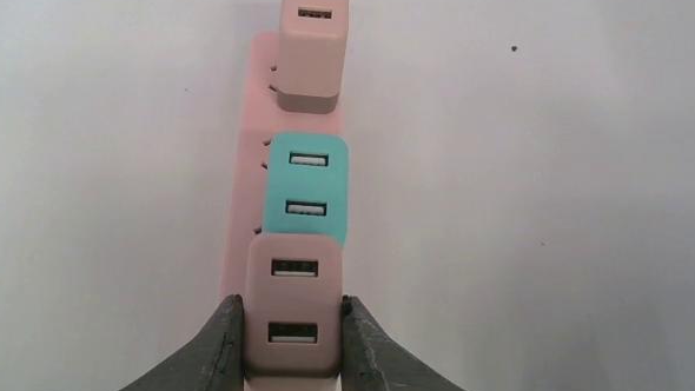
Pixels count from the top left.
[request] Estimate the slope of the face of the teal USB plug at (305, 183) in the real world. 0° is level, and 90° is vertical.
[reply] 7°
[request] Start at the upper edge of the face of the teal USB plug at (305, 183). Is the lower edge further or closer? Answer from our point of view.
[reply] Closer
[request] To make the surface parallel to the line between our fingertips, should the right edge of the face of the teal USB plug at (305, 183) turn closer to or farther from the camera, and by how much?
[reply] Turn it 5° closer to the camera
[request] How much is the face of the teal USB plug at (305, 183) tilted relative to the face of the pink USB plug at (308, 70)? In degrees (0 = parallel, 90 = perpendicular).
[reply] 70°
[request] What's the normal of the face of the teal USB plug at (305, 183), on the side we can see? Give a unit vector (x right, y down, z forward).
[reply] [0.17, -0.39, -0.91]
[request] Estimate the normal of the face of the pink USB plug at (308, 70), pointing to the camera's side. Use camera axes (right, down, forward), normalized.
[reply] [0.00, 0.73, -0.68]
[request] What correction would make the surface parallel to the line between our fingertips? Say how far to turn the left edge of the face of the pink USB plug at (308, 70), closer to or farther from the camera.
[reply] Turn it 3° closer to the camera
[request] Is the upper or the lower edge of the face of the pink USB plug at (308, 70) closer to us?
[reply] Upper
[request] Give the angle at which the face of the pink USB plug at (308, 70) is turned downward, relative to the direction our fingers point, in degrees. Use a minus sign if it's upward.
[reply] 3
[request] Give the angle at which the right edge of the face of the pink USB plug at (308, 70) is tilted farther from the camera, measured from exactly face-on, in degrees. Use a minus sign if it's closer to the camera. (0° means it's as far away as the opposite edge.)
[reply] -3
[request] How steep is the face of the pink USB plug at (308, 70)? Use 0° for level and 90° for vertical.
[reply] 76°
